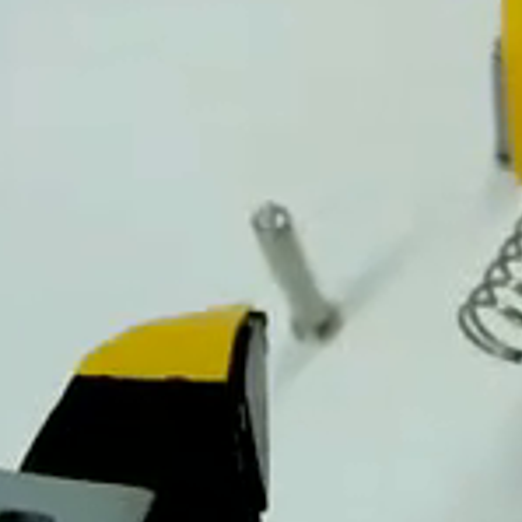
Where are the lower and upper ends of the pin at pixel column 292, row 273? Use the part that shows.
column 324, row 339 and column 261, row 205
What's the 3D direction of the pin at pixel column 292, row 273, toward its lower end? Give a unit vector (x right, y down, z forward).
x=0.28, y=0.58, z=0.76
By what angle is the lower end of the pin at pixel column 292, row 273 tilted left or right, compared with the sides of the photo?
25° right
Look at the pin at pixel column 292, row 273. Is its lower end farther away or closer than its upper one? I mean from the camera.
farther away
